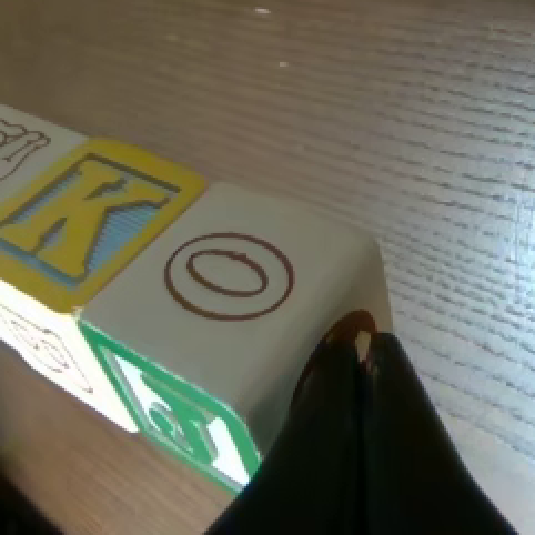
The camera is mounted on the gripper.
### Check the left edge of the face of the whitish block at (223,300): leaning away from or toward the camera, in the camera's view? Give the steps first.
Normal (right, down, forward): [-0.22, -0.60, -0.77]
Result: Away

